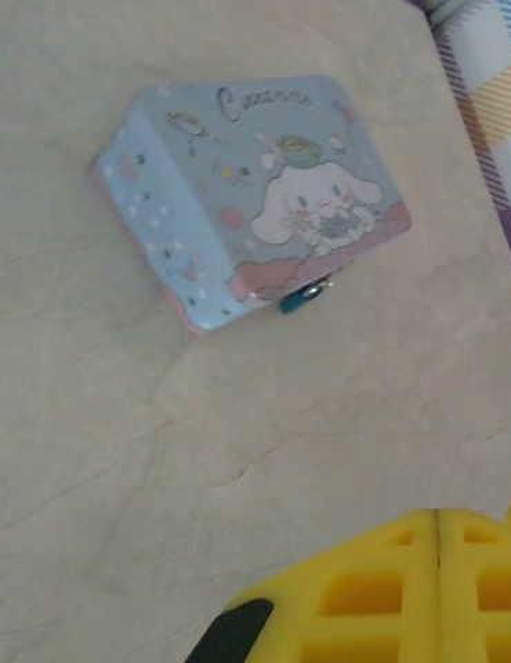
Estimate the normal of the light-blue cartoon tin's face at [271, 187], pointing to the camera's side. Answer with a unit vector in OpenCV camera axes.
[0.52, -0.29, -0.81]
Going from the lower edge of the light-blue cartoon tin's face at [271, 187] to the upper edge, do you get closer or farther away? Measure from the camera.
Farther away
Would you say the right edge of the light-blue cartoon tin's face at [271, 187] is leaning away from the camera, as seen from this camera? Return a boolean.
True
